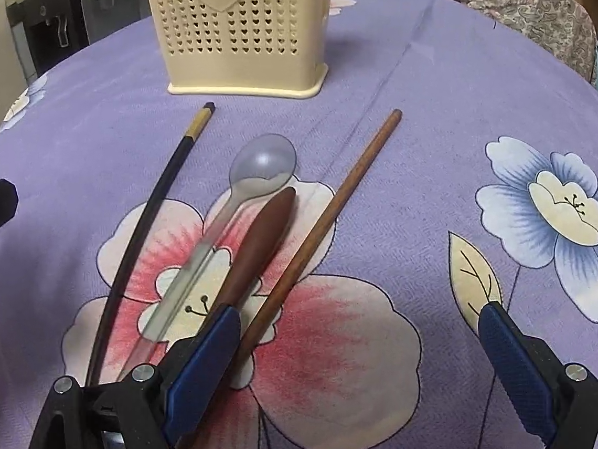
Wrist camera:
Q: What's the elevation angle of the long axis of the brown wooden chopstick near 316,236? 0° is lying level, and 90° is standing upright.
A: 0 deg.
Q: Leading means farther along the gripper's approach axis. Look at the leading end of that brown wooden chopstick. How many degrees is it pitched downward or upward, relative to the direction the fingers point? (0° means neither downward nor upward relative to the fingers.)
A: 35 deg up.
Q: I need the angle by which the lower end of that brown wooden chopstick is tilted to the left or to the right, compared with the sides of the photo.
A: 33 deg left.
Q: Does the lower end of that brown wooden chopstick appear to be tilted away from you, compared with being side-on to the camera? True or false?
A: False.
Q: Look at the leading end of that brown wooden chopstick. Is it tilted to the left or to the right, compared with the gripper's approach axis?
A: Right.
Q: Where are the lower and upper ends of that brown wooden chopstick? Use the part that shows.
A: 236,363 and 400,110
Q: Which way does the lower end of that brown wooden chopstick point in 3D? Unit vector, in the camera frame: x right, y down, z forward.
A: x=-0.51, y=0.71, z=-0.49
